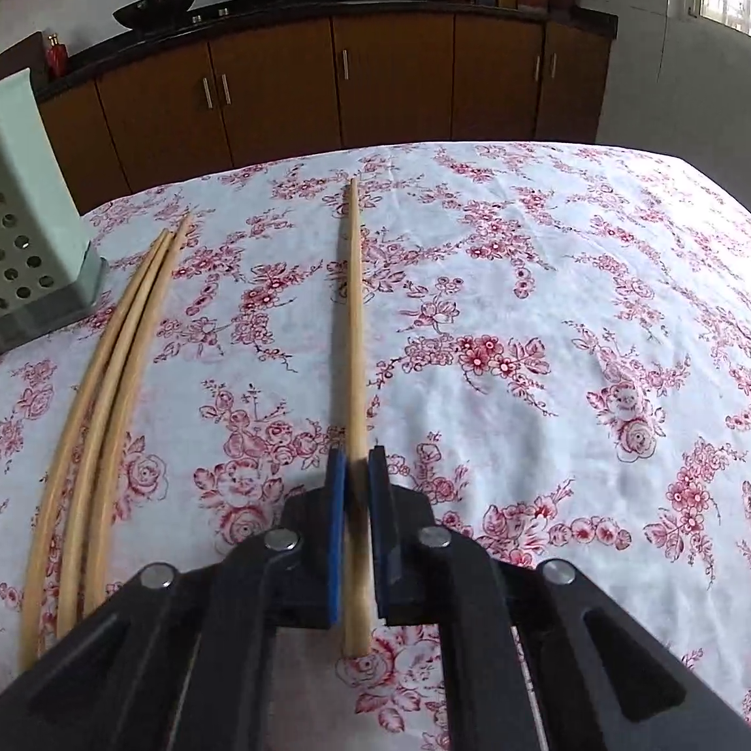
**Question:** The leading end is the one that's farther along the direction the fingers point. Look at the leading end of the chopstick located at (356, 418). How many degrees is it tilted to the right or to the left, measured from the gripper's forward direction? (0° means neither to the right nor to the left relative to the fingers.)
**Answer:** 0°

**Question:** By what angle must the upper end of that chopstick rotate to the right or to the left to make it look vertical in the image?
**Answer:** 0°

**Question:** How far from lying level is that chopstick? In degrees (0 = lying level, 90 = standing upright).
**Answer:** 1°

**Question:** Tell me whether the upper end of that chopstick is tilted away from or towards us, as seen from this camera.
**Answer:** away

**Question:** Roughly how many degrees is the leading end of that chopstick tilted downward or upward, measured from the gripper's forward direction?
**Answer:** 35° up

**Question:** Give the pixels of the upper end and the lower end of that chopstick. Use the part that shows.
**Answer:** (354, 177) and (358, 657)

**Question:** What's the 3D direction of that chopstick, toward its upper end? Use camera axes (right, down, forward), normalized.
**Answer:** (-0.04, -0.78, 0.62)

